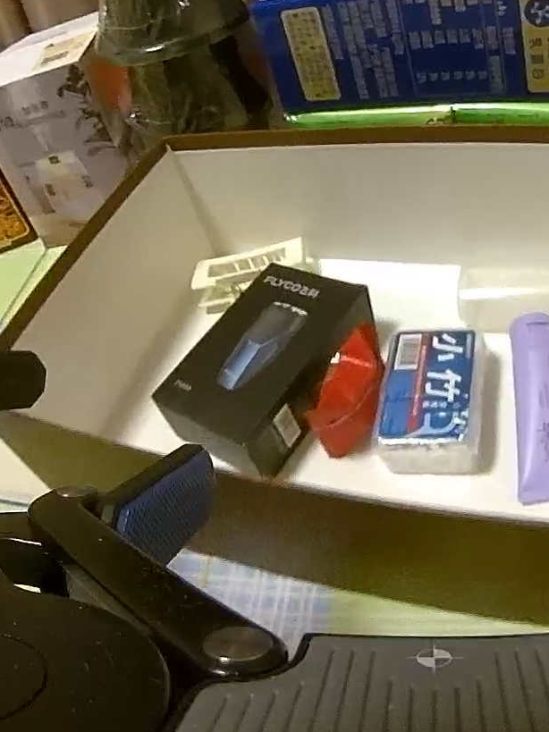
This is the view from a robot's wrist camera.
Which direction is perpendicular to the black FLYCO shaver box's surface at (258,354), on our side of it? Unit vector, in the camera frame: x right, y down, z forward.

(-0.30, -0.62, -0.73)

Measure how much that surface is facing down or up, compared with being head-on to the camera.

42° up.

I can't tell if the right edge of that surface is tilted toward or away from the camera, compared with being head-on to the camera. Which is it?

Toward the camera.

